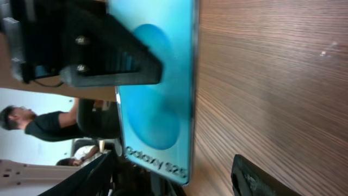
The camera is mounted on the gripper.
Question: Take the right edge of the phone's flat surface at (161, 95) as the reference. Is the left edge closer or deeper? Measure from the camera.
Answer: deeper

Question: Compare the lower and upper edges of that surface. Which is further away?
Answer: lower

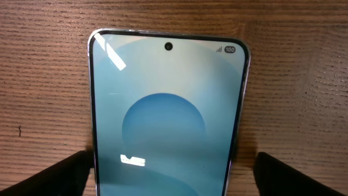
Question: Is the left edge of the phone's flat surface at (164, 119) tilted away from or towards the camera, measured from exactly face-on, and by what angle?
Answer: away by 3 degrees

